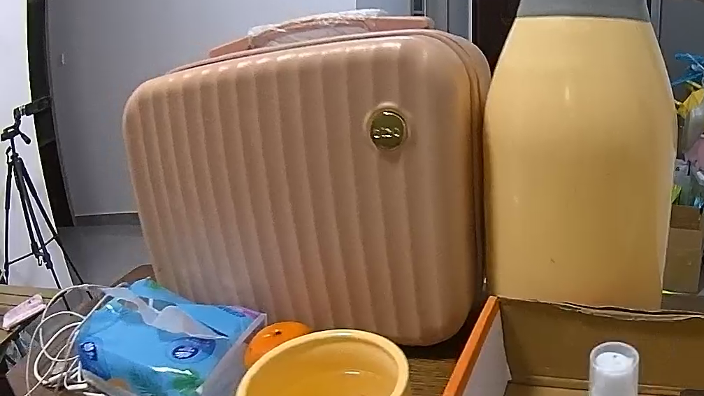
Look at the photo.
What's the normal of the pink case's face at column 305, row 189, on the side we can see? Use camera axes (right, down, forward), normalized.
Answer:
[-0.38, 0.31, -0.87]
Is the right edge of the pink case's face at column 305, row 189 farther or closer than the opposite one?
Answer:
Closer
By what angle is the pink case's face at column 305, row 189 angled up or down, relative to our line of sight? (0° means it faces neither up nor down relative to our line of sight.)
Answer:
Down by 19 deg
